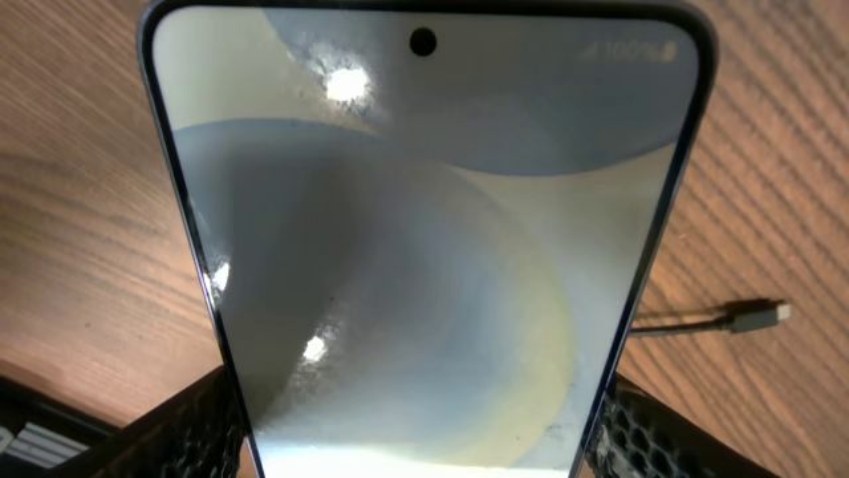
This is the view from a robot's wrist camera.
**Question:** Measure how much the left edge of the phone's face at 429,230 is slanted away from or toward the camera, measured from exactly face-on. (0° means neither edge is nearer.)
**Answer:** away by 2 degrees

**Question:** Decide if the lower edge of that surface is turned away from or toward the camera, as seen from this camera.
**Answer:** away

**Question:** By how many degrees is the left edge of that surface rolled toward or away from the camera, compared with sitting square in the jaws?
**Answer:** away by 2 degrees

